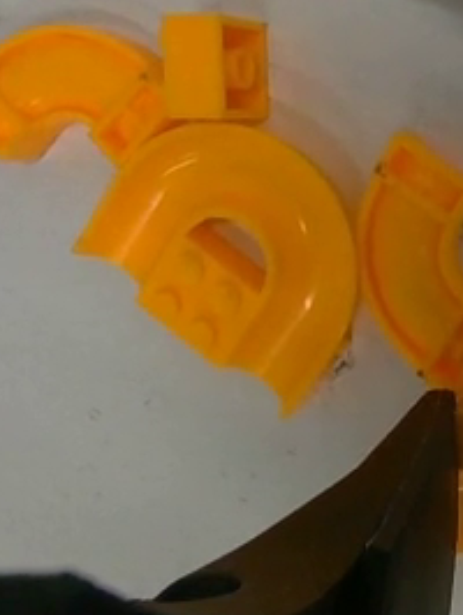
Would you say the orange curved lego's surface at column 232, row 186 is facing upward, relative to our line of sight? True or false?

false

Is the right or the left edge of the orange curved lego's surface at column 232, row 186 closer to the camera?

right

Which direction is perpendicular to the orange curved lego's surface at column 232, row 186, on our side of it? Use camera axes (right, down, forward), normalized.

[-0.47, 0.25, -0.85]

